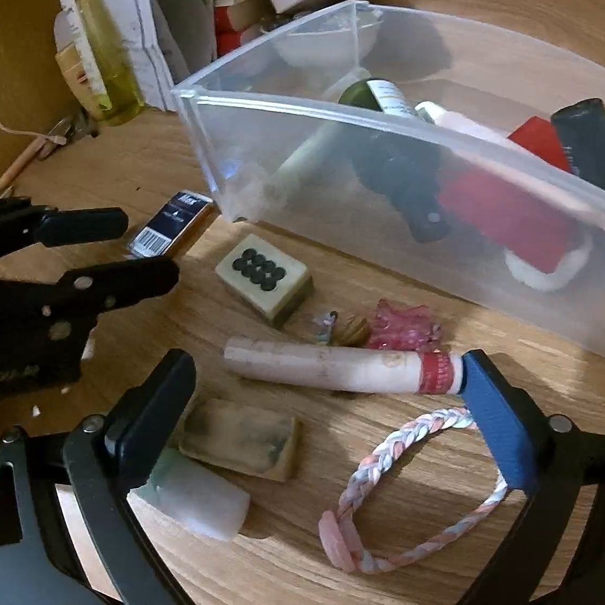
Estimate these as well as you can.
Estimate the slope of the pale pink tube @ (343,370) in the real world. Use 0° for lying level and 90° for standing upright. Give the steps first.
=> Ends: left (222,355); right (464,374)
Axis, right to left (right, down, forward): x=-0.98, y=-0.07, z=0.18
Up: x=-0.14, y=-0.47, z=-0.87
Result: 1°.
